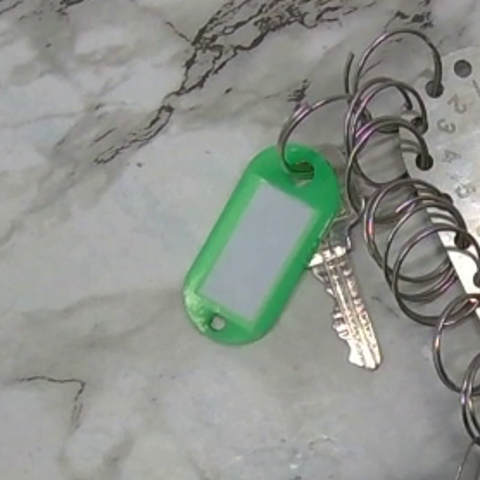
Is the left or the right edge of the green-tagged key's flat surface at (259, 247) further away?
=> the left edge
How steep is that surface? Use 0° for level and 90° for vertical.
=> 1 degree
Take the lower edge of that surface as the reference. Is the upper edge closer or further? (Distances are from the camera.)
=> further
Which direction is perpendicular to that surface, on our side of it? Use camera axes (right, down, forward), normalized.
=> [-0.25, -0.24, -0.94]
